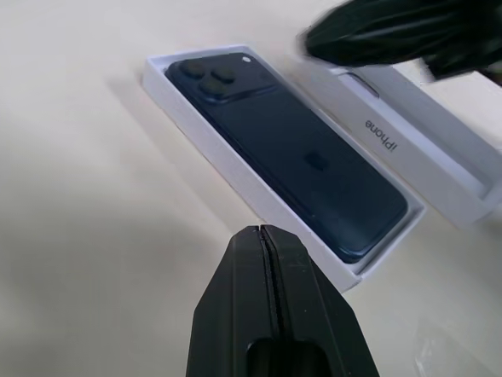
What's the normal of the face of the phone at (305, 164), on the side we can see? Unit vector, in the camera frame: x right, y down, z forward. x=0.38, y=-0.61, z=-0.70
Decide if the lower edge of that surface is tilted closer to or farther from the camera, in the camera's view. Closer to the camera
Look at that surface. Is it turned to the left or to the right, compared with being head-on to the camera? To the right
